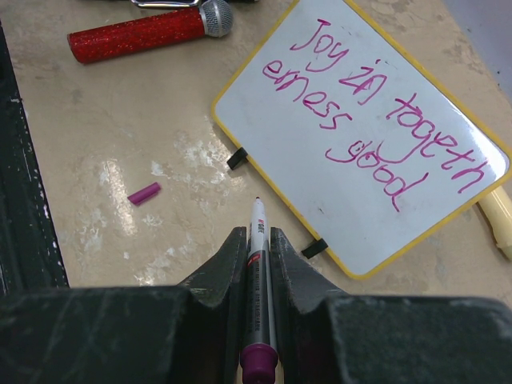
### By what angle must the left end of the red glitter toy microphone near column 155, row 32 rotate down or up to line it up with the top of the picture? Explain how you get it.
Ends: left column 71, row 50; right column 232, row 15
Result: turn it 12 deg up

